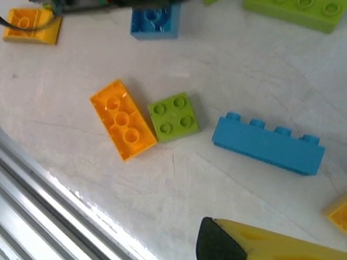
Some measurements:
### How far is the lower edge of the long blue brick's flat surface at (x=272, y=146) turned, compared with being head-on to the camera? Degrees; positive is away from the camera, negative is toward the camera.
-6

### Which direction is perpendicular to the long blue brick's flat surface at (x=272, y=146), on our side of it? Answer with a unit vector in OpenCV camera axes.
[-0.13, -0.15, -0.98]

